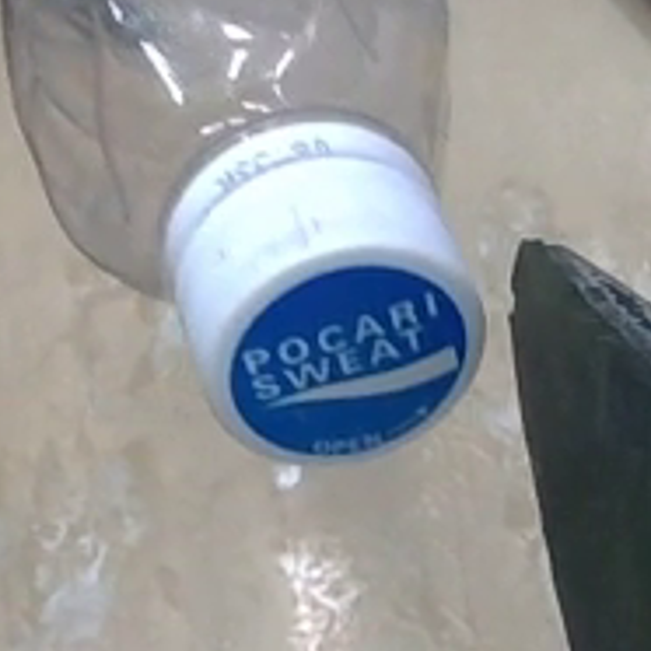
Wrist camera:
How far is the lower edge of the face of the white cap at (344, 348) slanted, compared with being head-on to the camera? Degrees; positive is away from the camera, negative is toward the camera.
37

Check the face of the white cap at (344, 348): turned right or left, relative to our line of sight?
Right

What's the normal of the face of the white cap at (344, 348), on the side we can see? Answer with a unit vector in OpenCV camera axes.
x=0.22, y=0.58, z=-0.79

